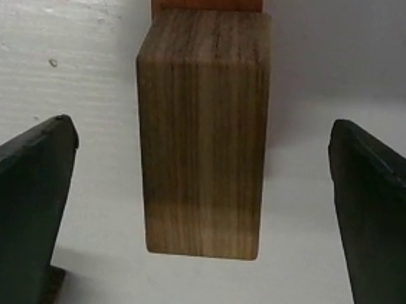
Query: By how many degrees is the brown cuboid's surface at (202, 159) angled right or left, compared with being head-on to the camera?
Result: 6 degrees left
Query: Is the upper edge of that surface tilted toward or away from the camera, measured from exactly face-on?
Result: toward
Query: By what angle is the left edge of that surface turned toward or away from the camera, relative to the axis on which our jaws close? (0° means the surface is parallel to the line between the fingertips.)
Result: 3 degrees away
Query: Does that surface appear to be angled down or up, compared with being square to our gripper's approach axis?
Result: up
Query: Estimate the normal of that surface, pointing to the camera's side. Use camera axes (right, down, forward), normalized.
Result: [-0.08, 0.58, -0.81]
